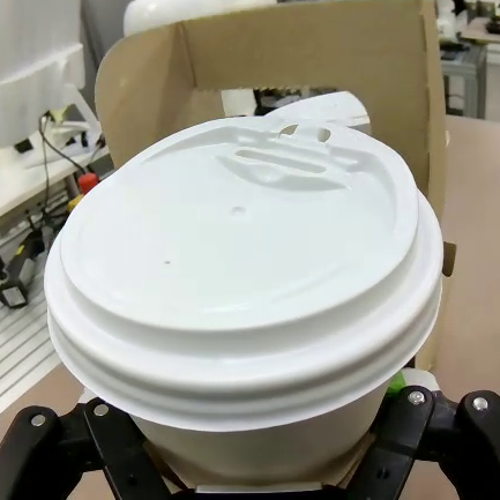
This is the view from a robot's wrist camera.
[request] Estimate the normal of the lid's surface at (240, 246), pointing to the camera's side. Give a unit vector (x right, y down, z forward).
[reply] x=-0.09, y=-0.76, z=-0.65
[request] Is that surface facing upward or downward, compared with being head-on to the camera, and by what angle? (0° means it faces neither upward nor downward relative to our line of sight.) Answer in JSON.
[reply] {"direction": "up", "degrees": 50}
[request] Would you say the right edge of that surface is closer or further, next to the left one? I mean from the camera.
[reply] closer
